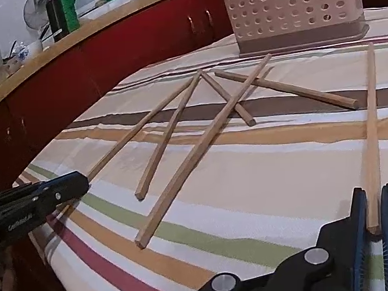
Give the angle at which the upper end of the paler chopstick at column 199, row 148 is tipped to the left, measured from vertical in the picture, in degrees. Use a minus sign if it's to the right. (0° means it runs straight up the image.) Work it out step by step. Ends: upper column 271, row 55; lower column 140, row 247
Result: -34
